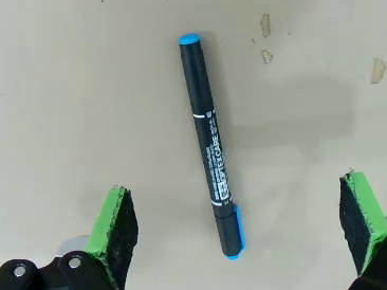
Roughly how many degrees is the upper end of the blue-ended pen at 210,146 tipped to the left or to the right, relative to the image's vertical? Left by 12°.
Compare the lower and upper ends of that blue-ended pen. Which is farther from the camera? Lower.
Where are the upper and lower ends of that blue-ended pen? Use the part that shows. 187,34 and 235,258
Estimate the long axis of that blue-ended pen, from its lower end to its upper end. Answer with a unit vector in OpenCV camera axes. [-0.20, -0.84, -0.51]
